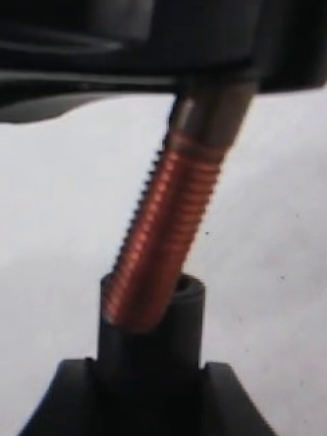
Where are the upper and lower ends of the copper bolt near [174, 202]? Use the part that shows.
[224, 71] and [125, 330]
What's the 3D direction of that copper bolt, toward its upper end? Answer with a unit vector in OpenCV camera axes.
x=0.33, y=-0.87, z=-0.36
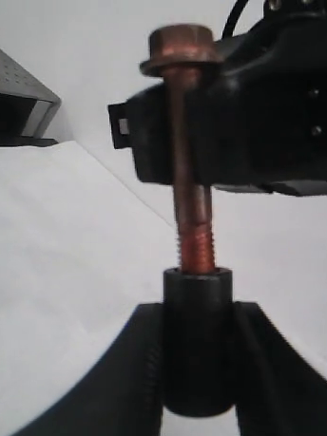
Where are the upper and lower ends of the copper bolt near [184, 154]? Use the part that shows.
[168, 25] and [198, 274]
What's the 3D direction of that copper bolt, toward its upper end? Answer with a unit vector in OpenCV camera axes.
x=-0.13, y=-0.96, z=-0.24
